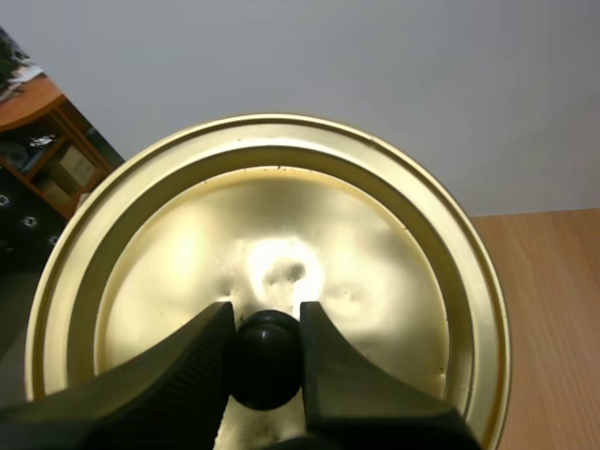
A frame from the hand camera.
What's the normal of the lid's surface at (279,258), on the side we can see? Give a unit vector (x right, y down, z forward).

[-0.03, -0.21, -0.98]

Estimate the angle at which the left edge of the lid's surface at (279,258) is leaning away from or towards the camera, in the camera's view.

Away by 5°.

